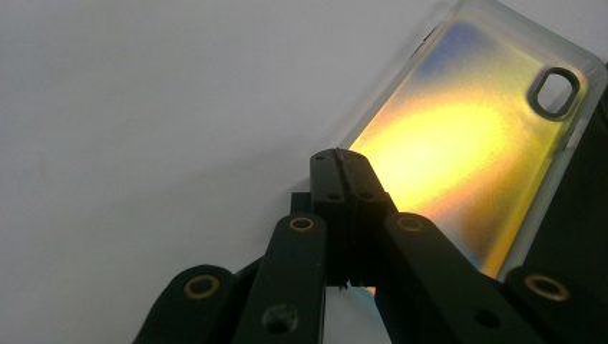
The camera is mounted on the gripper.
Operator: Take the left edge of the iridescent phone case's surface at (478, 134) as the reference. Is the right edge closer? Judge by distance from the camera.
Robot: no
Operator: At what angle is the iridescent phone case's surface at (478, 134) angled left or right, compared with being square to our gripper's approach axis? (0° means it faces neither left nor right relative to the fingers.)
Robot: right by 13 degrees
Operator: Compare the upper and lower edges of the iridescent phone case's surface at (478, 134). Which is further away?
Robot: upper
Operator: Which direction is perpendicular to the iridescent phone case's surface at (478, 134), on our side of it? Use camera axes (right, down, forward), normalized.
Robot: (0.19, -0.21, -0.96)
